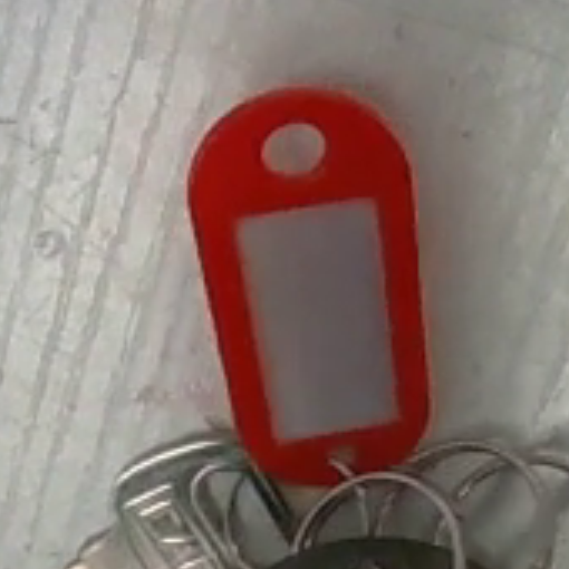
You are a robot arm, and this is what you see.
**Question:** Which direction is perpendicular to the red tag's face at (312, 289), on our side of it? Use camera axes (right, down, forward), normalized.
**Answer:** [-0.05, 0.29, -0.96]

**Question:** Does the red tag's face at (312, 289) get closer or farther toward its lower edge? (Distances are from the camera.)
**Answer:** farther

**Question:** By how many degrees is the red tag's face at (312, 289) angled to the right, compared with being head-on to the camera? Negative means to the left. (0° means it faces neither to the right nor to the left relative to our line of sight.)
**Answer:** -2

